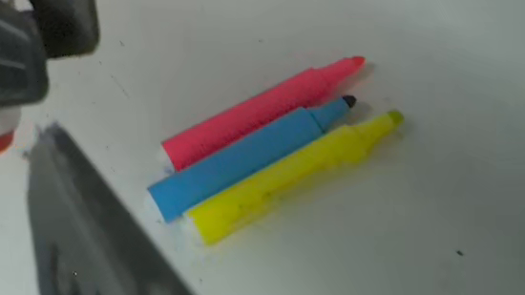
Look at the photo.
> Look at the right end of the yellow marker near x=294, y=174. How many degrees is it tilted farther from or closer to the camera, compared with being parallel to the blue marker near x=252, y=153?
0 degrees
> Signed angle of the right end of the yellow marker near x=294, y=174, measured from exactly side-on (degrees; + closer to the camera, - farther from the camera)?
-15
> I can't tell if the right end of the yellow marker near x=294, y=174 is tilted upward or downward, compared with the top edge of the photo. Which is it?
upward
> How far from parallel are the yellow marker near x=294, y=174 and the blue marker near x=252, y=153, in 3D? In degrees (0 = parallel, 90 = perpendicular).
1 degree
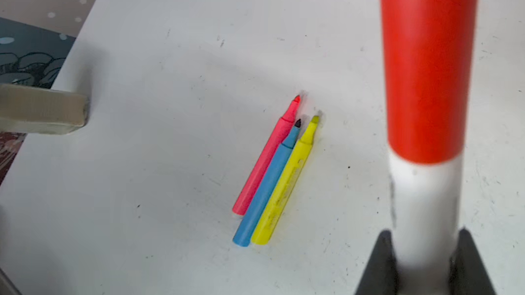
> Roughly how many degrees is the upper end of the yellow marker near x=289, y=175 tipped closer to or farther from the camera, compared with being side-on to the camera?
closer to the camera by 18 degrees
